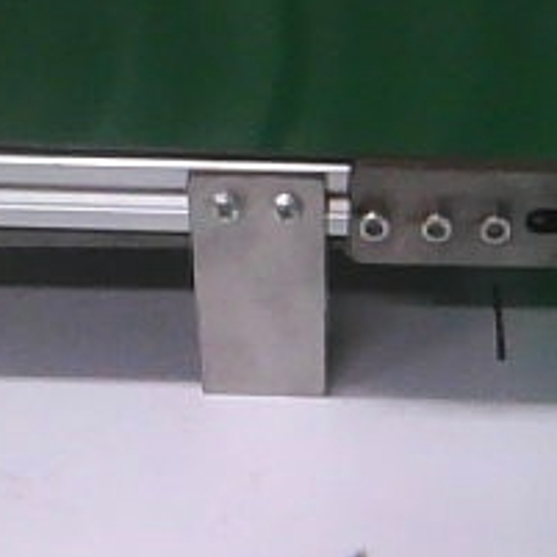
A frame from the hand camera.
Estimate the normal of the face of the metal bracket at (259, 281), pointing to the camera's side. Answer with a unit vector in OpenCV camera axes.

[-0.06, 0.56, -0.83]

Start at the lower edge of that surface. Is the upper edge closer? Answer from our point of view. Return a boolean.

true

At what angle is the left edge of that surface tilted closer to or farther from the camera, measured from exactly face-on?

5 degrees farther from the camera

